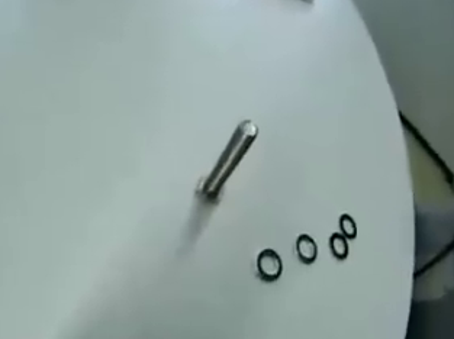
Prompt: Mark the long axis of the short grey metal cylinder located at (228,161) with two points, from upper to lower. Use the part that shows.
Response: (253,123) and (202,198)

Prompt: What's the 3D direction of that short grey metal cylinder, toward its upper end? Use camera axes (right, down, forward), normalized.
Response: (0.36, -0.50, -0.79)

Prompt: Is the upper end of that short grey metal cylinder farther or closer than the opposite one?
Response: closer

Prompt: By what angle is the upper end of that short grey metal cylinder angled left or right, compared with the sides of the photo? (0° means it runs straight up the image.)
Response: 34° right

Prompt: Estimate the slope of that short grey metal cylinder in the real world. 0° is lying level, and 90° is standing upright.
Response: 88°

